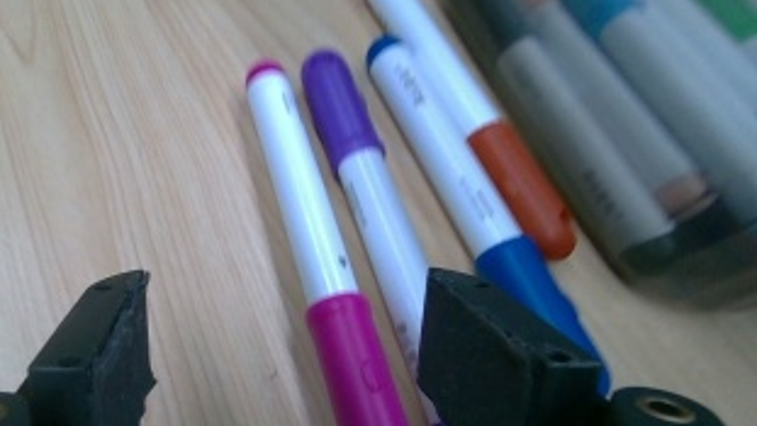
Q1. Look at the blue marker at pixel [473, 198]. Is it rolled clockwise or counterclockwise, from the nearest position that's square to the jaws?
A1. Counterclockwise.

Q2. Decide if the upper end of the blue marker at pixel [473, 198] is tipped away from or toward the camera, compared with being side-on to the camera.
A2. Away.

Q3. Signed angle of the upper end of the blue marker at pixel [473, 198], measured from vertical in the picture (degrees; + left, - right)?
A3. 33

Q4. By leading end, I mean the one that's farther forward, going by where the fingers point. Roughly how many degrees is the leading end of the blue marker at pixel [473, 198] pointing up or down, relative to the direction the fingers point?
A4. 44 degrees up.

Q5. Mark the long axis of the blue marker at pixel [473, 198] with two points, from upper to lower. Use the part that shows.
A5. [372, 44] and [582, 364]

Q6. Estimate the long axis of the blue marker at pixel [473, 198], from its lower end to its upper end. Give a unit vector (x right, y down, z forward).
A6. [-0.43, -0.79, 0.43]

